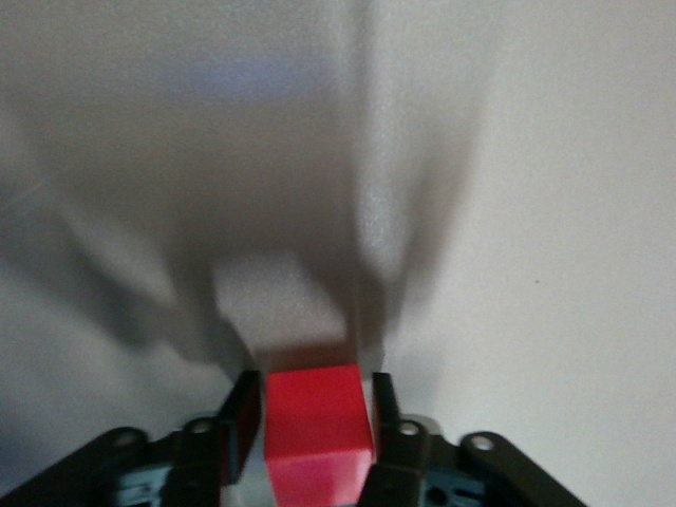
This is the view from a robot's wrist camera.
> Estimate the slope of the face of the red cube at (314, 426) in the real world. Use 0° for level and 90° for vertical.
87°
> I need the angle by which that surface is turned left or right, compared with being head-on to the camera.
left by 7°
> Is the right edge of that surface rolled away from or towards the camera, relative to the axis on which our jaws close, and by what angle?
towards by 2°
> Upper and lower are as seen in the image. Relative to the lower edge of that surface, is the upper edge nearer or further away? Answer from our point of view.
further away
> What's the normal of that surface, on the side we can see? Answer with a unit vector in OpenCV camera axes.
(-0.06, -0.86, -0.50)
